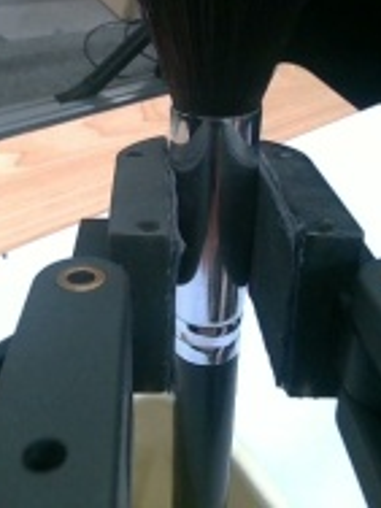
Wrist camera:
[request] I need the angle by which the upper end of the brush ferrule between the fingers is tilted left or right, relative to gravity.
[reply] Left by 18°
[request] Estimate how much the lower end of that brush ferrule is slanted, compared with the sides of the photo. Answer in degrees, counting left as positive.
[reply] 3
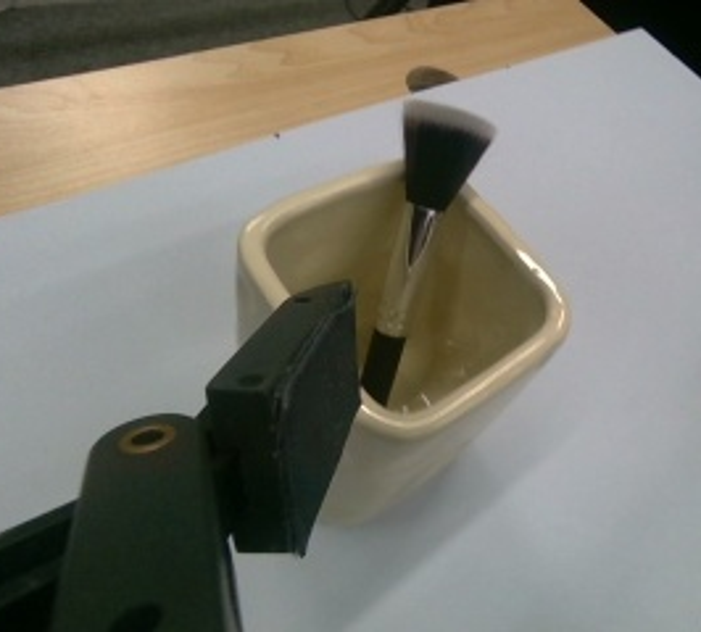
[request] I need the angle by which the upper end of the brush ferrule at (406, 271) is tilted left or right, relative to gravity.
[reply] Left by 4°
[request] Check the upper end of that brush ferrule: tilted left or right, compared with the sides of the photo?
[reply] Right
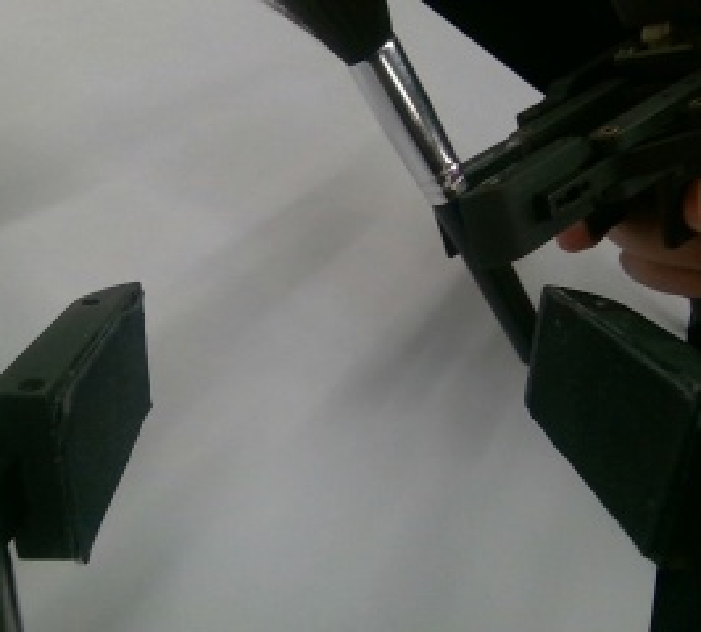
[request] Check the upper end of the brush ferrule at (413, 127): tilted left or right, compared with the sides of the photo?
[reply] Left
